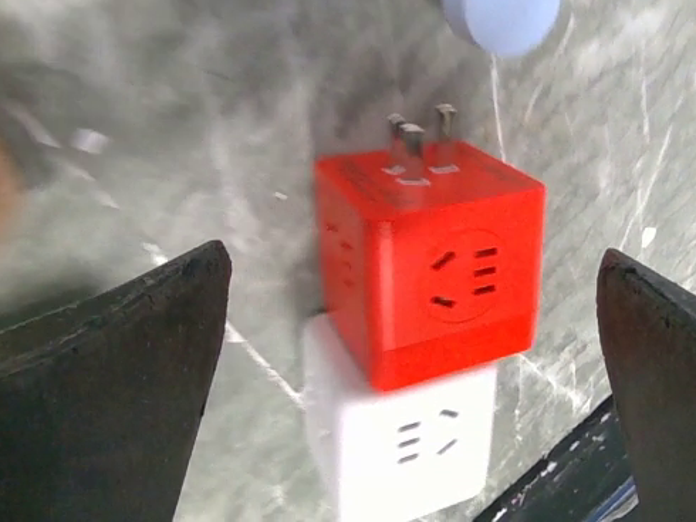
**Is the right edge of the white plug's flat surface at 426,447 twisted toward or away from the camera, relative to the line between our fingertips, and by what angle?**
Away by 27 degrees.

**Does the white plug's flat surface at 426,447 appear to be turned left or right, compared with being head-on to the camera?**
Right.

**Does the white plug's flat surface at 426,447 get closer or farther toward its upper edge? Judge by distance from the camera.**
Closer.

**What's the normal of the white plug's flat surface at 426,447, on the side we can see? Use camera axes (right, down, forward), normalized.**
[0.33, 0.41, -0.85]

